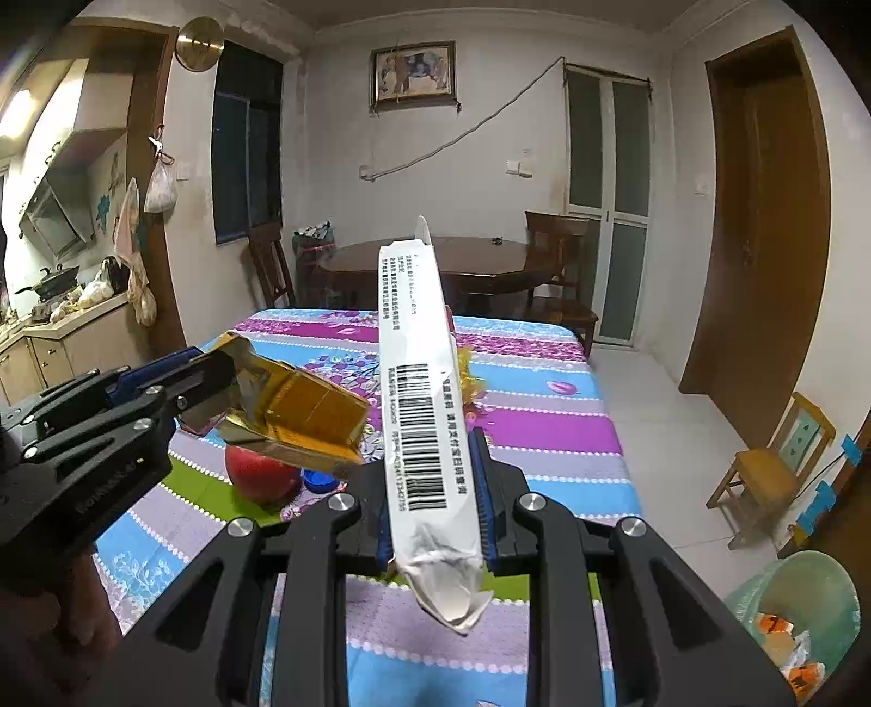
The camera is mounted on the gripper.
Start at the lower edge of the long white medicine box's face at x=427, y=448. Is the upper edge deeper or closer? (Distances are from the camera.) deeper
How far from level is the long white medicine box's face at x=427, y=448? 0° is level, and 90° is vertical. 34 deg
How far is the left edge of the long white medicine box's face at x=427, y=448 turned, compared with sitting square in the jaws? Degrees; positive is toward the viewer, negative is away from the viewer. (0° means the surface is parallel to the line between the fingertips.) -2
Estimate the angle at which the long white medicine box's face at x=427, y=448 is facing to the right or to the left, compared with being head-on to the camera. 4 deg left
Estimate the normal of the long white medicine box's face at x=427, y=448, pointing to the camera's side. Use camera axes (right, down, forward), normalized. x=-0.04, y=-0.50, z=-0.87
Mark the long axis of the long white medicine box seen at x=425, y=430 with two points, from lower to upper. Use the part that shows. x=450, y=635 and x=405, y=220
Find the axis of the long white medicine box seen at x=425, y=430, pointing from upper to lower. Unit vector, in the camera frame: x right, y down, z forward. x=0.11, y=0.86, z=-0.50
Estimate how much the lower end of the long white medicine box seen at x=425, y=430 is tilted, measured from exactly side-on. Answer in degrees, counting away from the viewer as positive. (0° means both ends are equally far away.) -26
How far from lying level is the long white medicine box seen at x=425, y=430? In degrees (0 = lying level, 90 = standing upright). 34 deg
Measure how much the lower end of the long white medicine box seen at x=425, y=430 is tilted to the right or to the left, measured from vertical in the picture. 6 deg right
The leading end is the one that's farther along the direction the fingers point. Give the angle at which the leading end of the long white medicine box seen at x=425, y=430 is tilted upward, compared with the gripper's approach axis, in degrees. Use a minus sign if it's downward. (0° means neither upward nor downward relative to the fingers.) 46
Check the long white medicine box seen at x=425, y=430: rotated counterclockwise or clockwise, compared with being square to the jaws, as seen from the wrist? CCW
